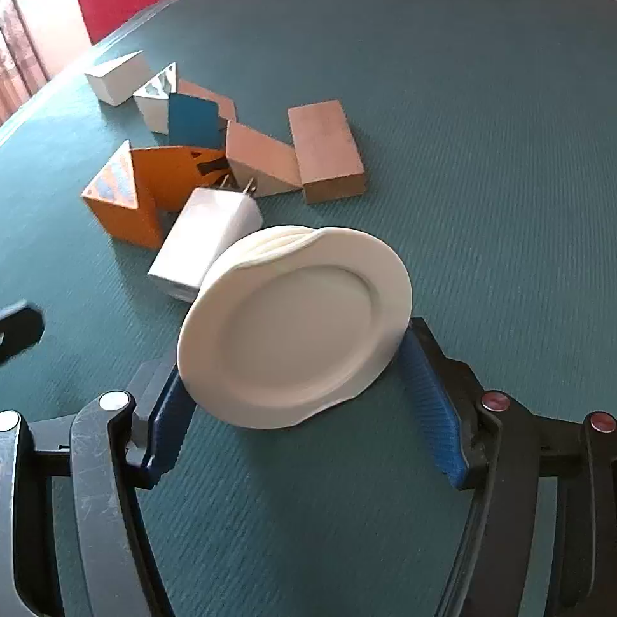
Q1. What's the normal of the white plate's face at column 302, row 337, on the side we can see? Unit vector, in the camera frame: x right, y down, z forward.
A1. (0.37, 0.47, -0.80)

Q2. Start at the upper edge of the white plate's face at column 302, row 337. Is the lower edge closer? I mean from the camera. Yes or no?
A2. No

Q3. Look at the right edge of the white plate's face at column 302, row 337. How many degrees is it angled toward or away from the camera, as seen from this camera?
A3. Away by 25°

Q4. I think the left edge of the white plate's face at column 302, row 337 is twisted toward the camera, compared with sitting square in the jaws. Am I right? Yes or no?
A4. Yes

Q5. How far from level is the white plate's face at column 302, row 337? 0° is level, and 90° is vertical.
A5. 65°

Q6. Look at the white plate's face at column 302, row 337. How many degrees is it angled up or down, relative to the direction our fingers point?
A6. Down by 3°

